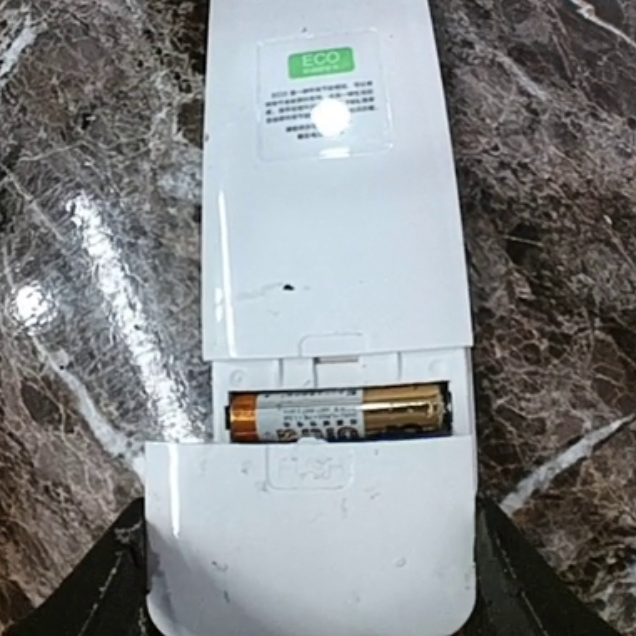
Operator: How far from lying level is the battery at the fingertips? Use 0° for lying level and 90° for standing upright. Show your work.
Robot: Ends: left (229, 419); right (449, 407)
Axis, right to left (right, down, forward): [-0.99, 0.07, 0.12]
Up: [-0.13, -0.12, -0.98]
Result: 0°
